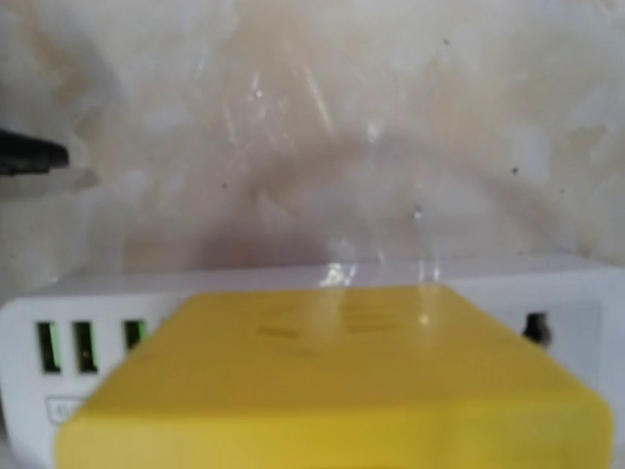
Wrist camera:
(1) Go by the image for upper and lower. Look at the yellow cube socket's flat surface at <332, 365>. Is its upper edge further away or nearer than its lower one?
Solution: Further away.
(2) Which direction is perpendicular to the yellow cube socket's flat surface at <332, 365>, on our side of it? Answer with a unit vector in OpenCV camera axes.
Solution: x=-0.03, y=-1.00, z=-0.09
